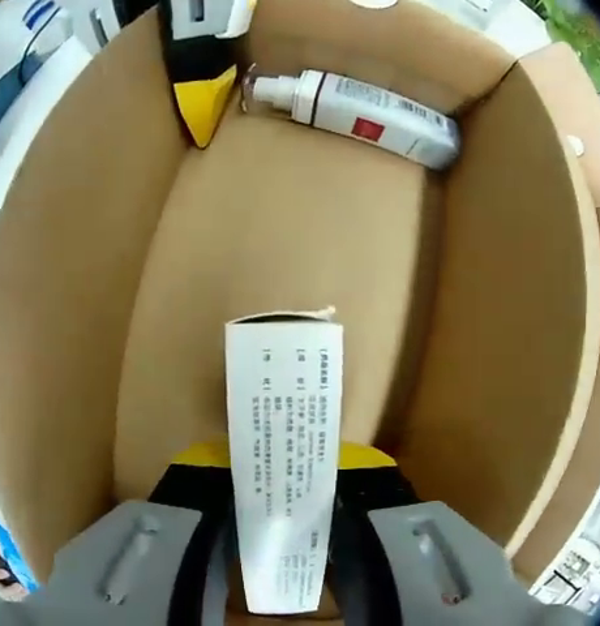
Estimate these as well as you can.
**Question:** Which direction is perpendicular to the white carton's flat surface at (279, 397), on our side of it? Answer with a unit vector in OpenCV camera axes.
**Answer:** x=0.06, y=-0.15, z=-0.99

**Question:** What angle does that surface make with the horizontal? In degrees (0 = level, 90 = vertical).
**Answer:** 5°

